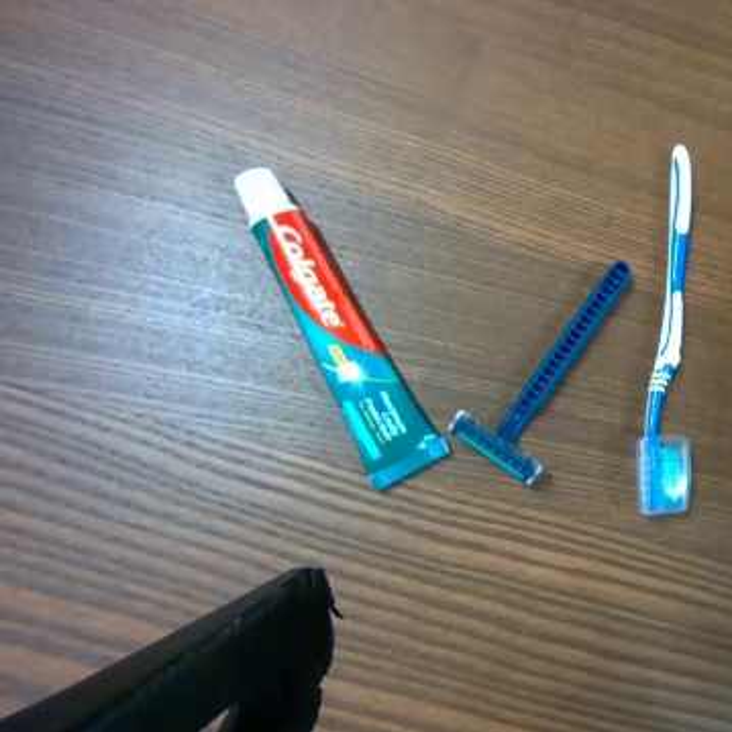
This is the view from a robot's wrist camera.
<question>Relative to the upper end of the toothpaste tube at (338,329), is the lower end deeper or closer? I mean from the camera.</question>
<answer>closer</answer>
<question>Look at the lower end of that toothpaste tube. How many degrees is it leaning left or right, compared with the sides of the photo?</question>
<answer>29 deg right</answer>
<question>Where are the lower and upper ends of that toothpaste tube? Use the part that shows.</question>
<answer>(416,472) and (251,169)</answer>
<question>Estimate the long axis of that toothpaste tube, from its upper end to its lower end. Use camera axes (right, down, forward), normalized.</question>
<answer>[0.44, 0.88, -0.15]</answer>
